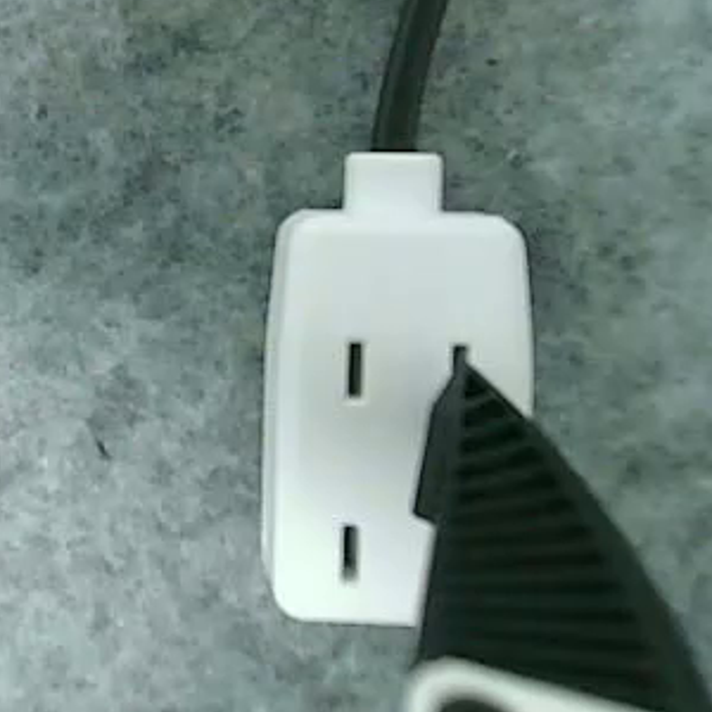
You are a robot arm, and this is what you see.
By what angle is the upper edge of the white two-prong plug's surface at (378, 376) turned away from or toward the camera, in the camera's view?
5 deg toward the camera.

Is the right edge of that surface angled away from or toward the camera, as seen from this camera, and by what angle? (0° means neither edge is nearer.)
8 deg away from the camera.

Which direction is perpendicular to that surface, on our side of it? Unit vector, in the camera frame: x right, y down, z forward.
(0.11, 0.08, -0.99)

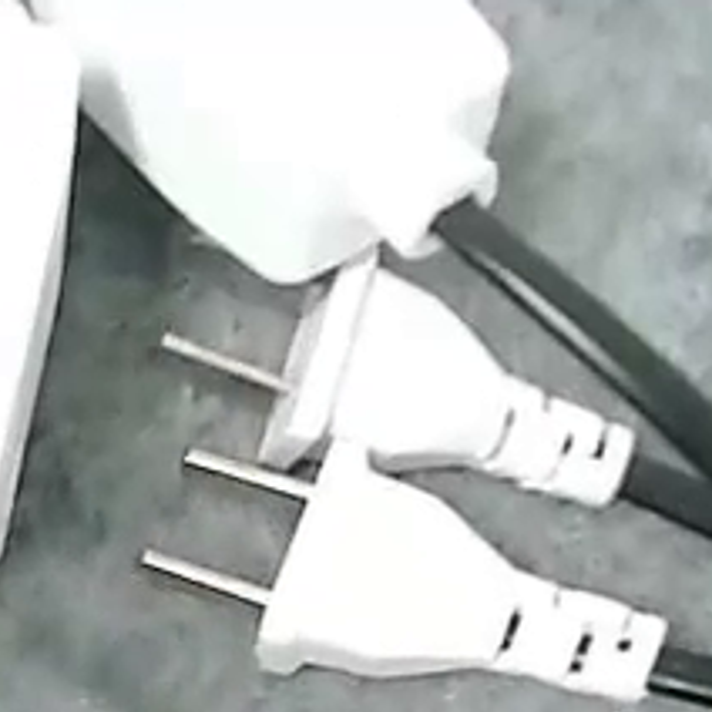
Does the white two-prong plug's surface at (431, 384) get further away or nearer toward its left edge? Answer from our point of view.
Nearer.

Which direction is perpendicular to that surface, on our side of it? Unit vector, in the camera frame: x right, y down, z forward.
(0.39, -0.18, -0.90)

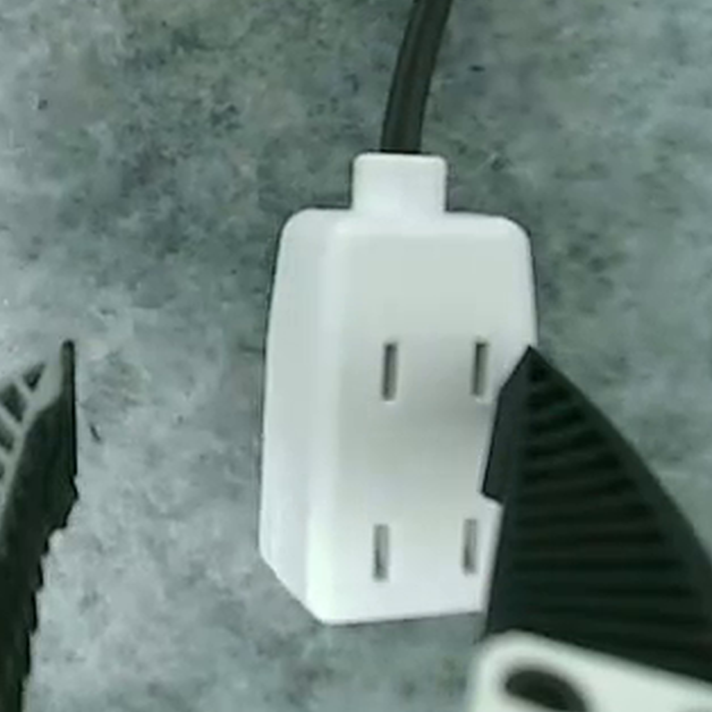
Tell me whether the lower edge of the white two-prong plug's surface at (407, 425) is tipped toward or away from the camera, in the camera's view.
Away from the camera.

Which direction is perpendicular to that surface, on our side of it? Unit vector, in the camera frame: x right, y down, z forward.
(0.31, 0.13, -0.94)

